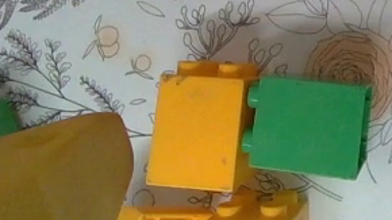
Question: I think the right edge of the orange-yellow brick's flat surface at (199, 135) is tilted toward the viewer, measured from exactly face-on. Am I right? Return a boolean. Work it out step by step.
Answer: Normal (right, down, forward): (-0.38, 0.09, -0.92)
Result: True

